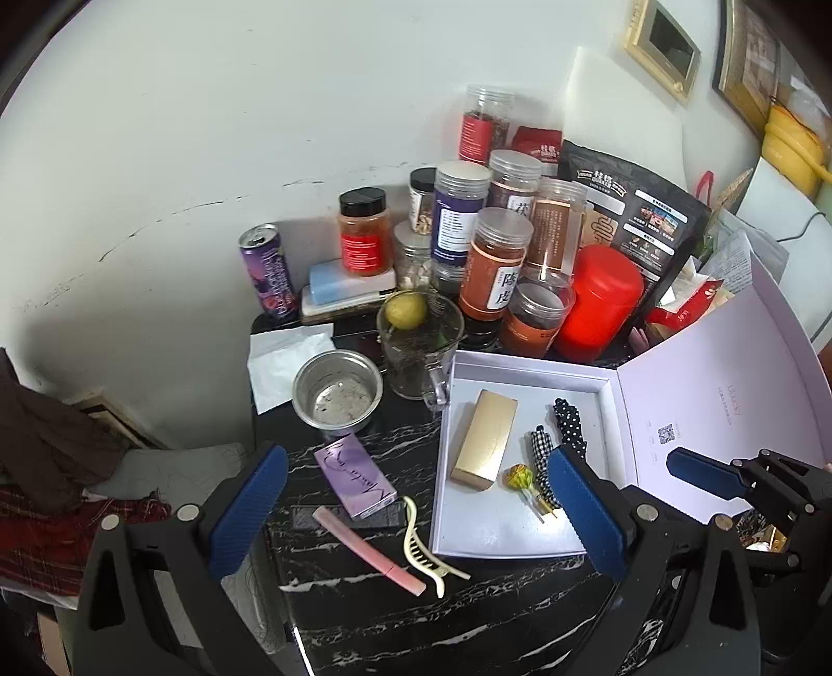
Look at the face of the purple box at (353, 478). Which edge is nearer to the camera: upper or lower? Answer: Lower
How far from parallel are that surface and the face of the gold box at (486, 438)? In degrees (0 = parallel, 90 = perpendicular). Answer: 12 degrees
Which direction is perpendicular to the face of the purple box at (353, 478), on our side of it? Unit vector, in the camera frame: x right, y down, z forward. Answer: [0.00, -0.79, -0.62]
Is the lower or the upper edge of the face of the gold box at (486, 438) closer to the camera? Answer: Lower
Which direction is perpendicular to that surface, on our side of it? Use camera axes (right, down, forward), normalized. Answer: [0.04, -0.64, -0.77]
